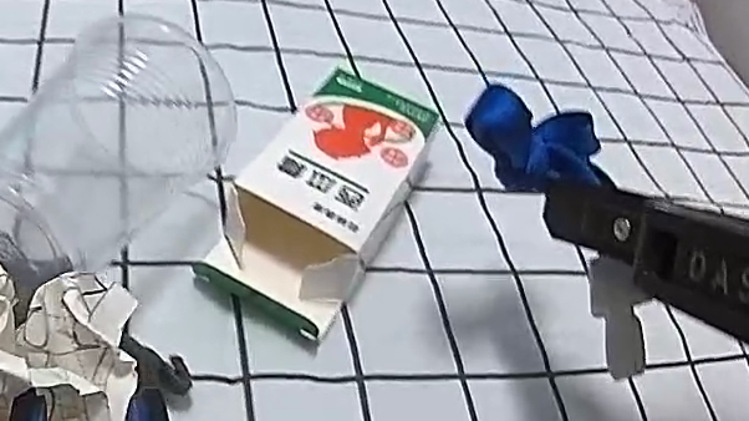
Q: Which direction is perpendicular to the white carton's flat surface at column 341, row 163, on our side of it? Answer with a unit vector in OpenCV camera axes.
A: (0.30, -0.70, -0.65)
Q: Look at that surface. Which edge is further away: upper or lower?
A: Upper.
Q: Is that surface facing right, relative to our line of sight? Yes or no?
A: Yes.
